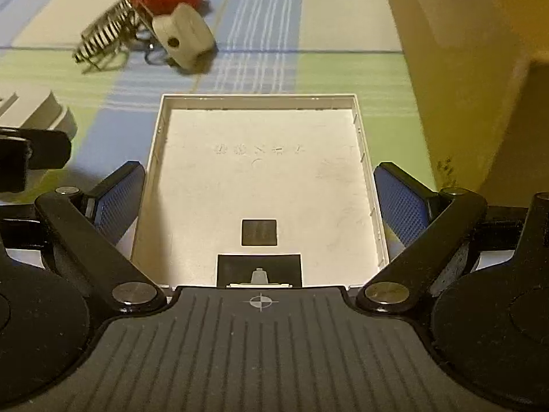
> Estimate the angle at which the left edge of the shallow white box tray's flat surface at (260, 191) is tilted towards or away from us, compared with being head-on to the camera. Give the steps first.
Normal (right, down, forward): (0.04, -0.48, -0.88)
Result: 1 degree towards
